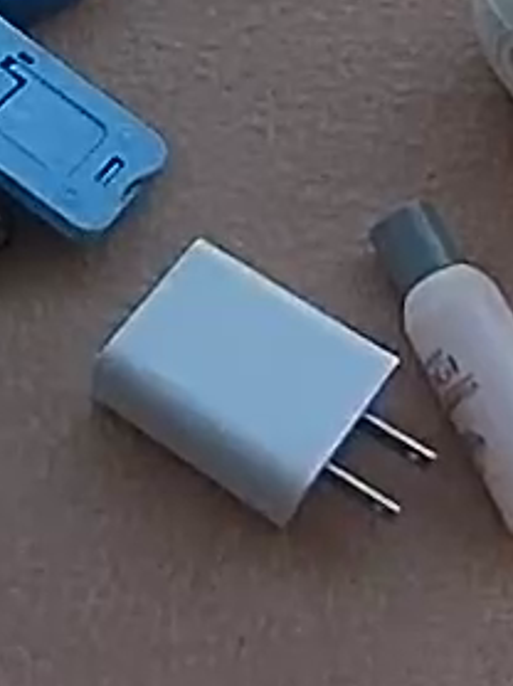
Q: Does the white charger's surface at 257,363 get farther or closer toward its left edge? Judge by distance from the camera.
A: closer
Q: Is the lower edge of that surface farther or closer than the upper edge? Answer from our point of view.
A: closer
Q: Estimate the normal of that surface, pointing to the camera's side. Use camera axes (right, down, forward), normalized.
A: (0.15, -0.42, -0.90)
